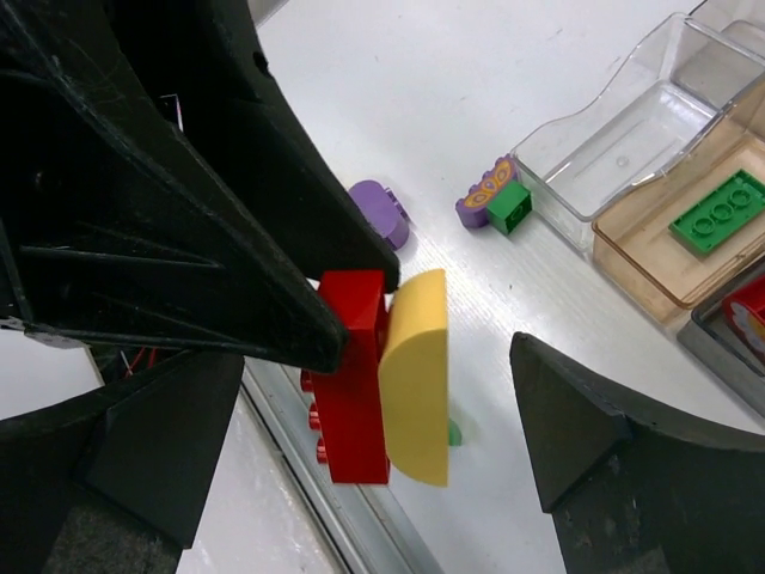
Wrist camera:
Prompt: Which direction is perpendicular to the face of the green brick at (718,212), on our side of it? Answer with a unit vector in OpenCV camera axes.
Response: (-0.35, -0.31, -0.88)

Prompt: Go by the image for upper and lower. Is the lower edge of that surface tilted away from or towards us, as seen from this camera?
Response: towards us

